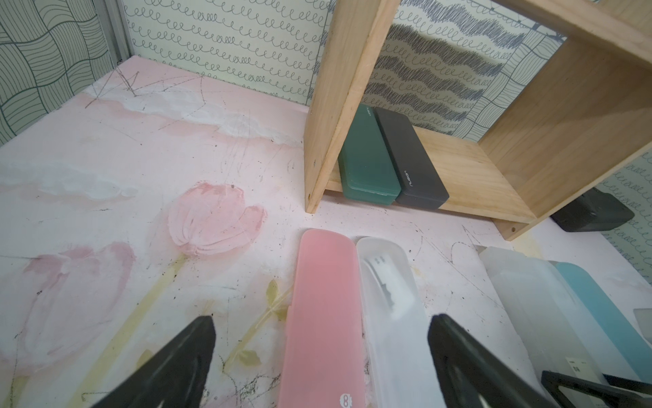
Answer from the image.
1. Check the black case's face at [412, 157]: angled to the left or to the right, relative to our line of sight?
right
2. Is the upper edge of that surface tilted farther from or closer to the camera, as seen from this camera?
farther
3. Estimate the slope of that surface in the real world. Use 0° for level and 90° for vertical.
1 deg
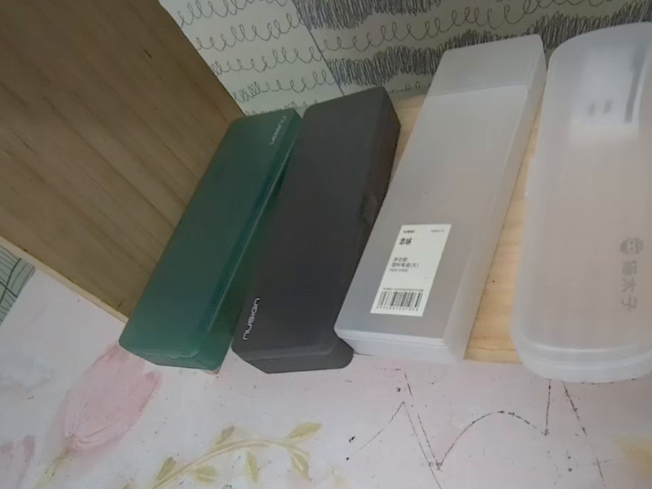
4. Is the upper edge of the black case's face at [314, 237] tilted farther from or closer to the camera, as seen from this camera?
farther
